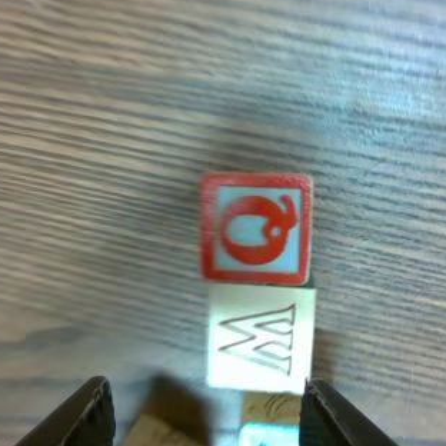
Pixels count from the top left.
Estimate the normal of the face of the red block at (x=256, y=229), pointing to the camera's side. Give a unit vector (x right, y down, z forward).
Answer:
(-0.10, 0.10, -0.99)
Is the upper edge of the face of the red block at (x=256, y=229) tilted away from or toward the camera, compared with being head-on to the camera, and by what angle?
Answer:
Toward the camera by 6°
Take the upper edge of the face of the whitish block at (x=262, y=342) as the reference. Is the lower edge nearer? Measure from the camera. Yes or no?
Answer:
No
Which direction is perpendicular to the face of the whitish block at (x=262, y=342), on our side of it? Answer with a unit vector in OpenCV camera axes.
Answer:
(-0.10, 0.12, -0.99)
